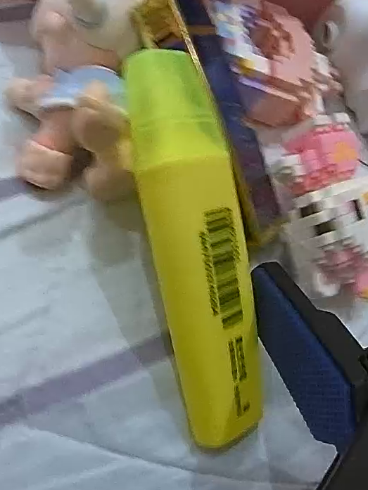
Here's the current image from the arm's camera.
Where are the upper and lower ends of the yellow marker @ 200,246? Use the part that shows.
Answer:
157,47 and 226,445
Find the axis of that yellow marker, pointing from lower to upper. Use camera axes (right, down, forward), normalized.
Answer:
(-0.19, -0.98, -0.11)
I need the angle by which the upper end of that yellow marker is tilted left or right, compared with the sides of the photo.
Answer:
10° left
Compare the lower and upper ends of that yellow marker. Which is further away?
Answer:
lower
